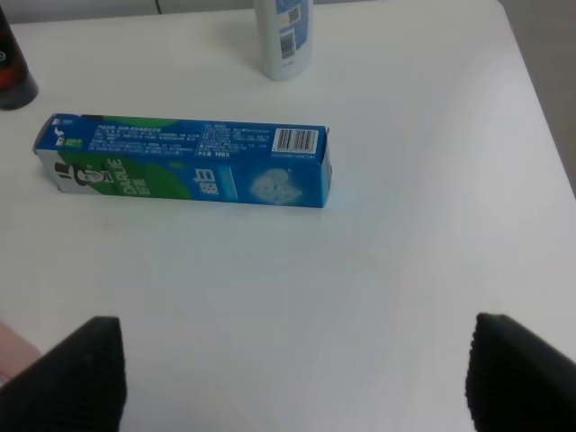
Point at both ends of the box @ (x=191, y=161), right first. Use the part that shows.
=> (x=331, y=166) and (x=34, y=156)
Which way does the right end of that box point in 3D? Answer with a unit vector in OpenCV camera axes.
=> [0.99, 0.05, -0.16]
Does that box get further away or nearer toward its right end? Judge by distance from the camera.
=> Nearer.
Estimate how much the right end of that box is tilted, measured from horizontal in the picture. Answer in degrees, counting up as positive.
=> -2
